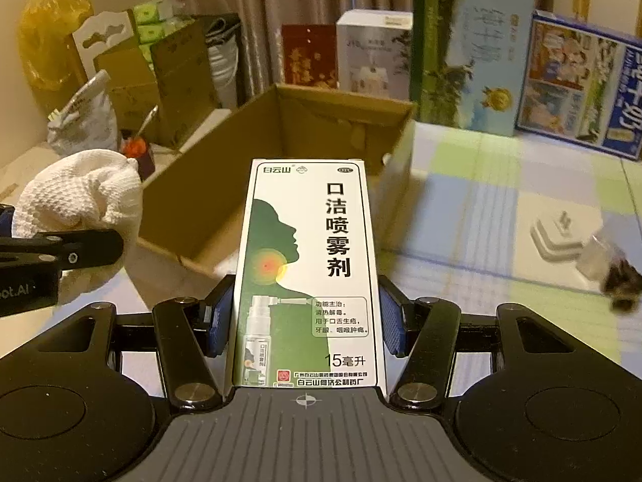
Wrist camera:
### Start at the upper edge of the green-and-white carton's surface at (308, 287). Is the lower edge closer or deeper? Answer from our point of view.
Closer.

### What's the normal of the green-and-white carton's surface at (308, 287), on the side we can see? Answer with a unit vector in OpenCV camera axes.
x=0.01, y=-0.59, z=-0.81

